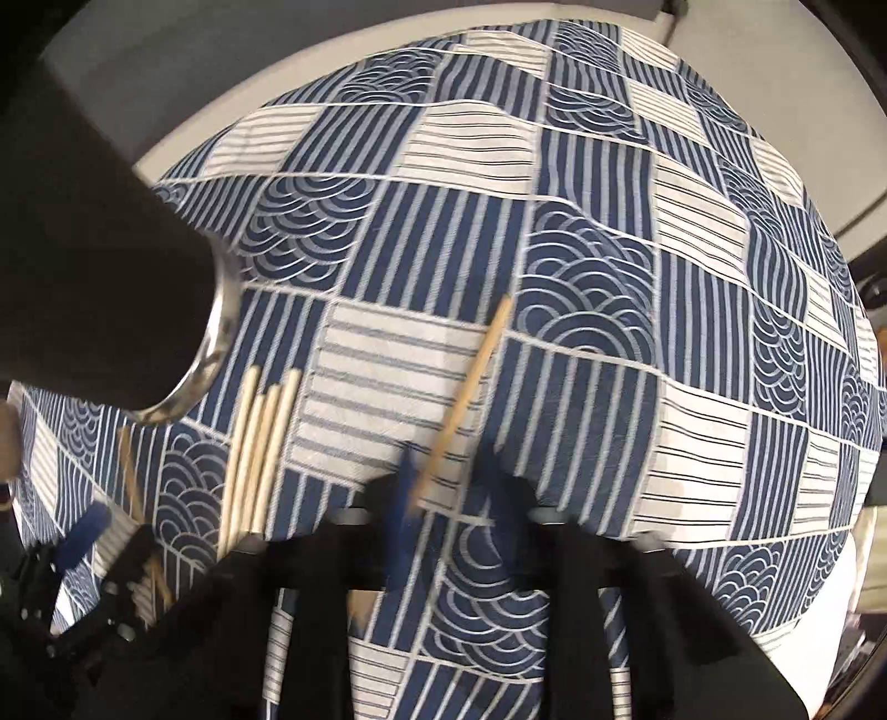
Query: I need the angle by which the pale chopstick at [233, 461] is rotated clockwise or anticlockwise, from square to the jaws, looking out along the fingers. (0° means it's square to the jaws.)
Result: clockwise by 12 degrees
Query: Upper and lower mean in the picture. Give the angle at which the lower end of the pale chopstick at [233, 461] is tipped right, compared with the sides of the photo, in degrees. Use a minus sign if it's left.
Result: -9
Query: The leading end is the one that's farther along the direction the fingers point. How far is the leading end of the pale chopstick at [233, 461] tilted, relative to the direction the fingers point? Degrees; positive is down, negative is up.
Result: -62
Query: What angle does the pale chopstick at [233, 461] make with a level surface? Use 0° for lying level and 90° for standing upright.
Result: 1 degree
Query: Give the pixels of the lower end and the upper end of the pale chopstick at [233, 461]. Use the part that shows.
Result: [222, 558] and [254, 364]
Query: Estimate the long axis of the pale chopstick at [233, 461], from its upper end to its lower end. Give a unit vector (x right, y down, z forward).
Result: (-0.19, 0.95, -0.24)
